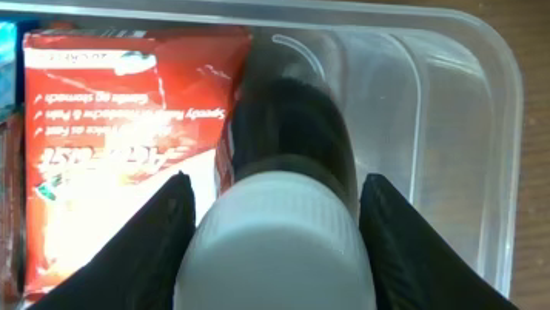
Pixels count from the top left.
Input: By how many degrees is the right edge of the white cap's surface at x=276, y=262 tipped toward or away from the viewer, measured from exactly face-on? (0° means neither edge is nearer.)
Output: 0°
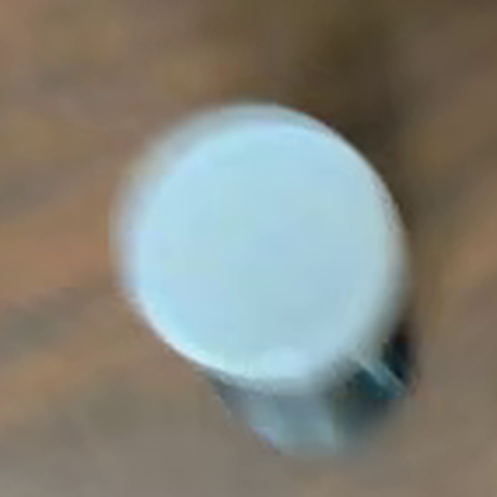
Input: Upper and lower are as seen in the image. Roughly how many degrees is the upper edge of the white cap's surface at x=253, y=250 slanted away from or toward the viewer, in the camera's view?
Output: away by 6°
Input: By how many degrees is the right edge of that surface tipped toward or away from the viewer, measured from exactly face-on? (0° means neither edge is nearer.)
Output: toward by 6°
